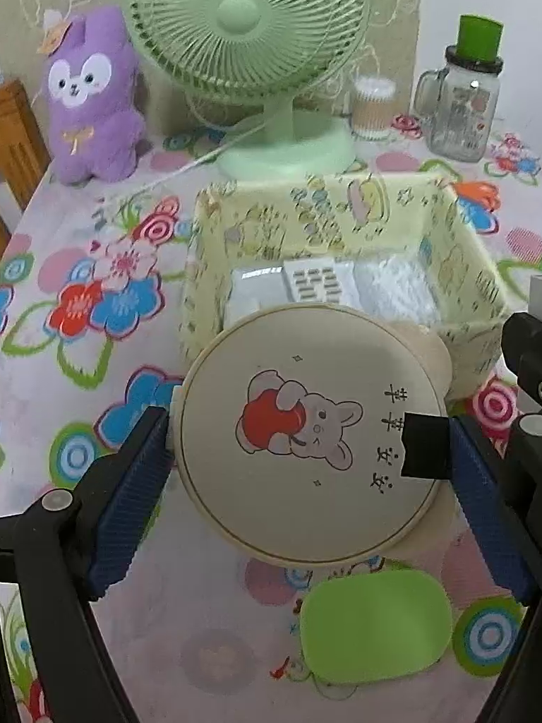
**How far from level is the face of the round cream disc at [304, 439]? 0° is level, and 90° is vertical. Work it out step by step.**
Normal (right, down, forward): (0.03, -0.29, -0.96)
Up: (-0.08, -0.52, -0.85)
Result: 16°.

